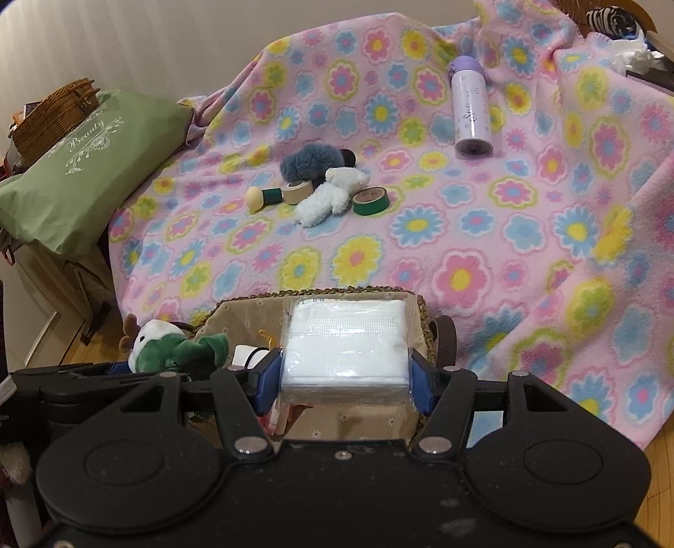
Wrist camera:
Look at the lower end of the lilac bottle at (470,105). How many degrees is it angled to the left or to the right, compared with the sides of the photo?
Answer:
right by 5 deg
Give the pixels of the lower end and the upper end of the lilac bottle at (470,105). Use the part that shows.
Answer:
(473,155) and (464,55)
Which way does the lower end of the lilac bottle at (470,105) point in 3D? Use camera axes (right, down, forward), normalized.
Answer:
(-0.10, 0.99, -0.05)
